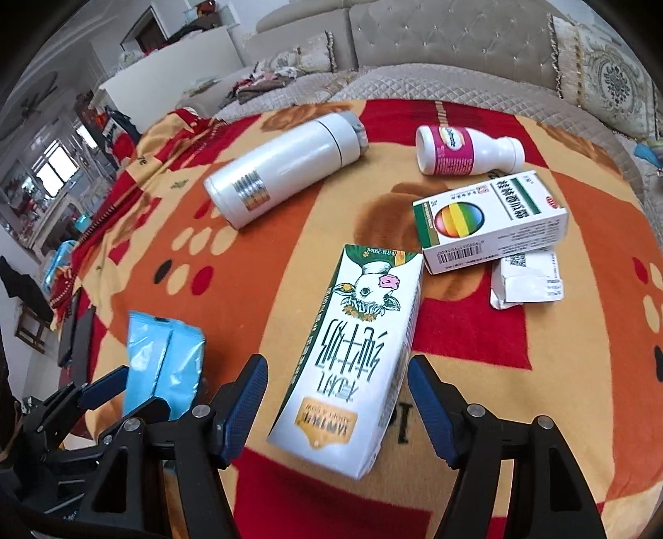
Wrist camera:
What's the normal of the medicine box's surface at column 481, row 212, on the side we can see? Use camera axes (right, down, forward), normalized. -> [-0.53, -0.58, -0.62]
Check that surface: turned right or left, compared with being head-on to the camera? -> Left.
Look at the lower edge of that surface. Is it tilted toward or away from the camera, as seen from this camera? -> Toward.
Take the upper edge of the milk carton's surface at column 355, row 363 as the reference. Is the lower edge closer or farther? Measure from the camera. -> Closer.
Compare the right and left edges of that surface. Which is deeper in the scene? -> Left.
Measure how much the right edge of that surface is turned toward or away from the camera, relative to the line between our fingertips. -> Toward by 14°.
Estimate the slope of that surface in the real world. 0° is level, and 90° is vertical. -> 1°.
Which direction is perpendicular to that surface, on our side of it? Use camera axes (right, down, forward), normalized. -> [-0.25, -0.57, -0.78]
